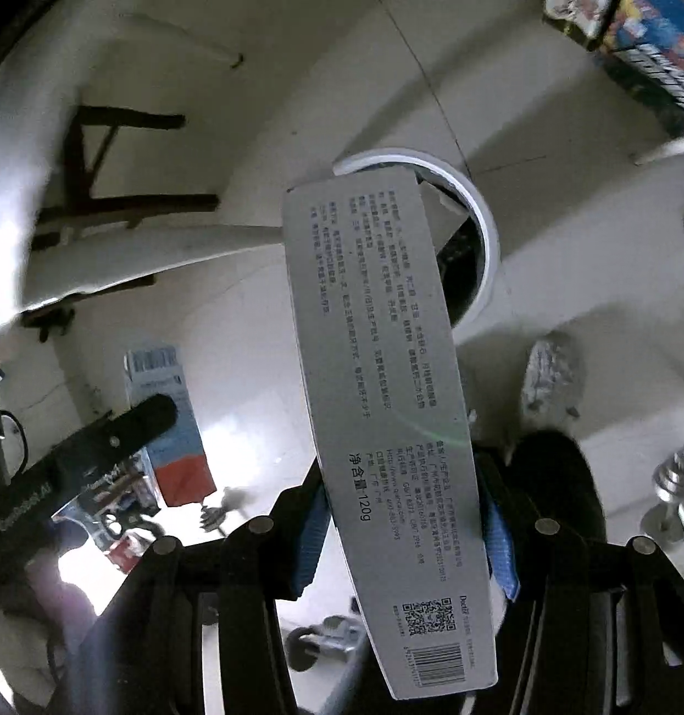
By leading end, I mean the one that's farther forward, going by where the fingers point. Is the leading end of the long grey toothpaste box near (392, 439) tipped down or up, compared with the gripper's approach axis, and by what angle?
75° up

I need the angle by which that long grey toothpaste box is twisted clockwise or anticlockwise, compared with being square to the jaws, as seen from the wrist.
10° anticlockwise

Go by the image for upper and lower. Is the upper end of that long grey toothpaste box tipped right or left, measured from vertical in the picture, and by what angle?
10° left

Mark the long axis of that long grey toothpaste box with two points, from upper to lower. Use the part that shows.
(349, 174) and (445, 697)

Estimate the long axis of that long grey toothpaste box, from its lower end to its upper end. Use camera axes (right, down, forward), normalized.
x=-0.16, y=-0.98, z=0.08

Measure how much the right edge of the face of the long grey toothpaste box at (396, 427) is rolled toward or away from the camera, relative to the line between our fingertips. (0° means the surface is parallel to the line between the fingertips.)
1° away from the camera

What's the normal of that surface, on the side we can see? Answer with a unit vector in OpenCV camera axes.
x=-0.16, y=-0.06, z=-0.99

